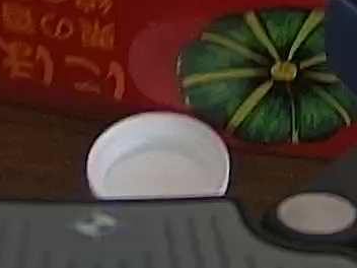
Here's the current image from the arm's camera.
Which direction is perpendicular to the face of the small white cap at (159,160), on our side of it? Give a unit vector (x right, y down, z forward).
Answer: x=0.03, y=-0.57, z=-0.82
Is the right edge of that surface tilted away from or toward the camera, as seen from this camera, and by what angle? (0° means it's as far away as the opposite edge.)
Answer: Away by 1 deg.
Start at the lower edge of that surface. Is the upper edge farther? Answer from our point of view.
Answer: Yes.
